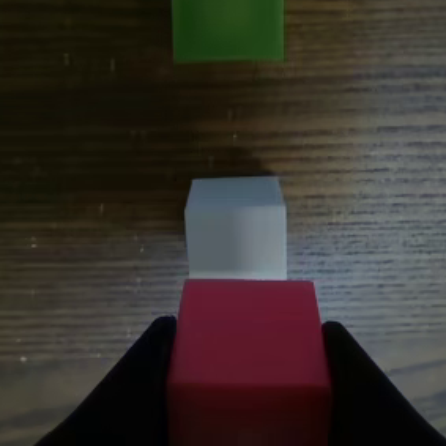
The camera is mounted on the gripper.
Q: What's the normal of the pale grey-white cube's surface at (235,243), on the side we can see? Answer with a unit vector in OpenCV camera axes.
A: [0.00, 0.24, -0.97]
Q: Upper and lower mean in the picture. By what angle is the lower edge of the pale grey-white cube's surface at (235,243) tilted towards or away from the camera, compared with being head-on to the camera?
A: Away by 16 degrees.
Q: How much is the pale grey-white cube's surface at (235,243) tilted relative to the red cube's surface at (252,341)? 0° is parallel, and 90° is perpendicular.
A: 69 degrees.
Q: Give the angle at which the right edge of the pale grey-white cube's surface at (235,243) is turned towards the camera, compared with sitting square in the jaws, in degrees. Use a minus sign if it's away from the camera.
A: -6
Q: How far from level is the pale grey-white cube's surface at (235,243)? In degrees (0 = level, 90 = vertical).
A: 8 degrees.
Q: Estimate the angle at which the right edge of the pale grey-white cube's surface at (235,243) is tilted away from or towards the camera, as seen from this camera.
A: Away by 1 degree.
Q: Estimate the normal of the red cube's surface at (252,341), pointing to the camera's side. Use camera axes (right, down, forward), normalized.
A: [-0.01, -0.82, -0.57]
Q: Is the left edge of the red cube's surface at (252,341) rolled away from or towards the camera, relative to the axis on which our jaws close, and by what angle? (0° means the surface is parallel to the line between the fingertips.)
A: Towards by 2 degrees.
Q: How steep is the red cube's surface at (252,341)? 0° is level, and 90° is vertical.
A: 76 degrees.
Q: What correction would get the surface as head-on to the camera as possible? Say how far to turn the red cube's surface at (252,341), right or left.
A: Turn it left by 2 degrees.
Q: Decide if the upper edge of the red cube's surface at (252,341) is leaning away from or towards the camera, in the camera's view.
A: Away.
